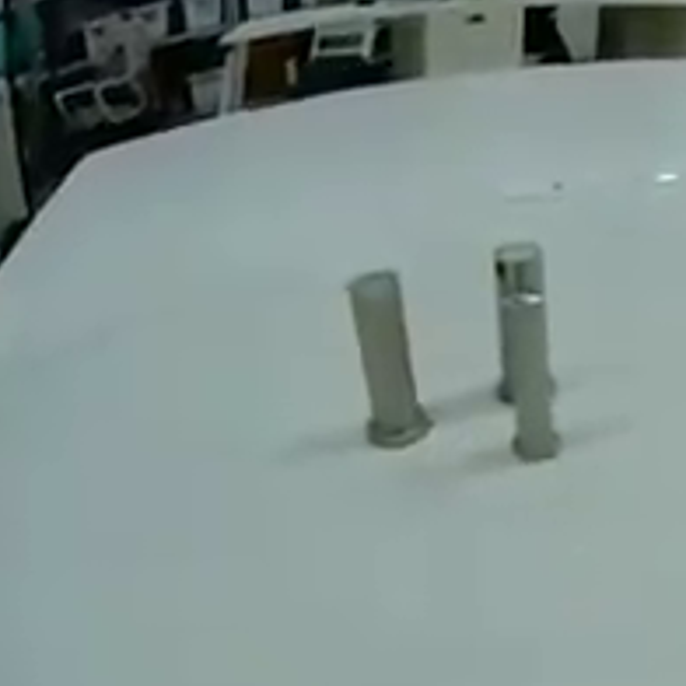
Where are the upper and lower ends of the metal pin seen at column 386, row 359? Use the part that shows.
column 373, row 272 and column 402, row 446

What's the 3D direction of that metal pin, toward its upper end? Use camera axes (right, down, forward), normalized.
x=-0.18, y=-0.88, z=-0.44

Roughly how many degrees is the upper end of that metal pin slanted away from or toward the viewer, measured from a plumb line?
2 degrees away.

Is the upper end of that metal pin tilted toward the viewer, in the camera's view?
Yes.

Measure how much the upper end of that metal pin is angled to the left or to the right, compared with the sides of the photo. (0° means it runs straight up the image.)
9 degrees left.

